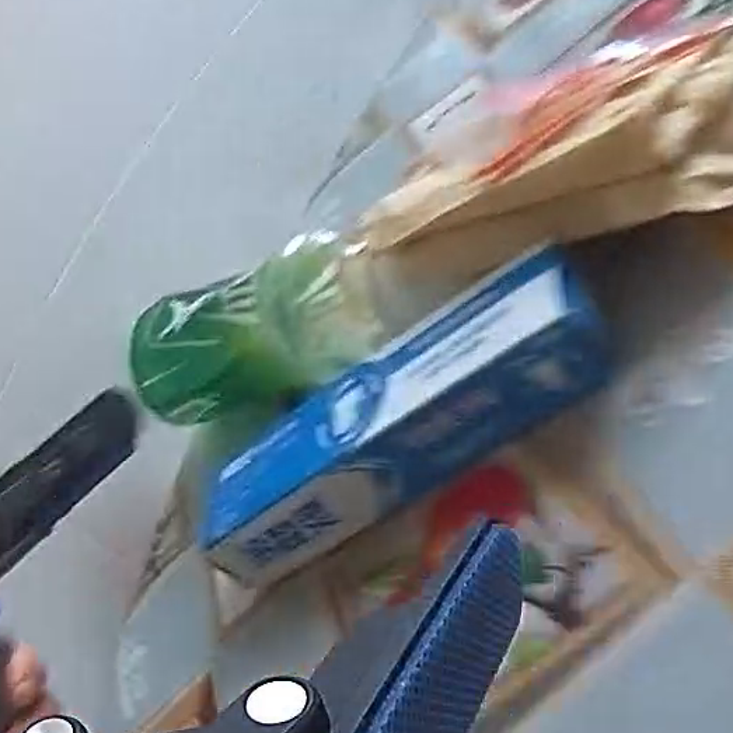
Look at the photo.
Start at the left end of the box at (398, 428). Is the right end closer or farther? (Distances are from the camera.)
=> Closer
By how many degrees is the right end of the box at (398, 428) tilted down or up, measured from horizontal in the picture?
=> 34° up
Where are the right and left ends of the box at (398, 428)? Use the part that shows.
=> (595, 301) and (207, 558)
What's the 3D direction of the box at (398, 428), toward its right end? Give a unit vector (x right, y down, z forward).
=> [0.71, -0.49, -0.51]
